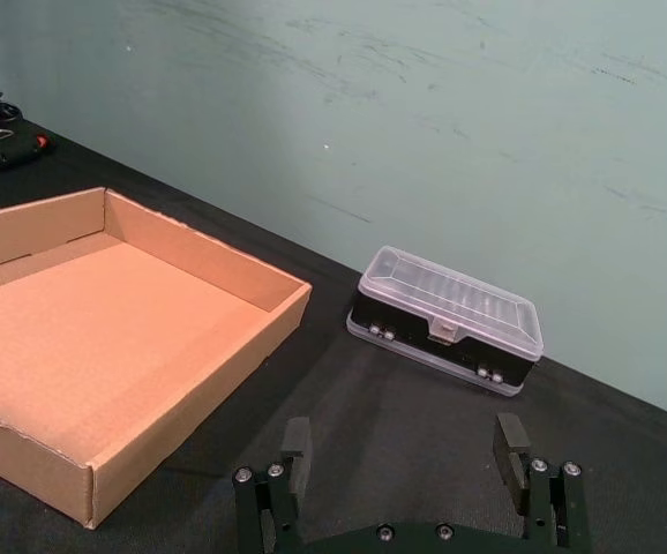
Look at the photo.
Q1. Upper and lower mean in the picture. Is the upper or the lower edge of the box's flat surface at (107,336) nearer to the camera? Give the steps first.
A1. Normal (right, down, forward): (0.28, -0.84, -0.47)
Result: lower

